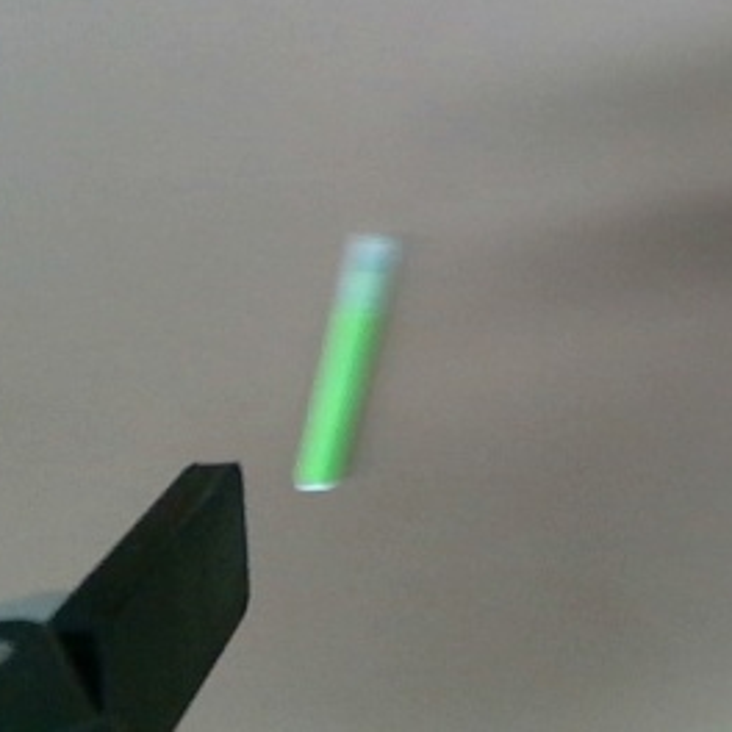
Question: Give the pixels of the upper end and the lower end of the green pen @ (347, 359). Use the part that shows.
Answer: (376, 234) and (316, 492)

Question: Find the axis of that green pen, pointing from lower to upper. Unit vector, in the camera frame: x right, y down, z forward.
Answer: [0.19, -0.88, -0.43]

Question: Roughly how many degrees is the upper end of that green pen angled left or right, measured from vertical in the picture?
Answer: Right by 13°.

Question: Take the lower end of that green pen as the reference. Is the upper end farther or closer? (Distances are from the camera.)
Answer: Closer.

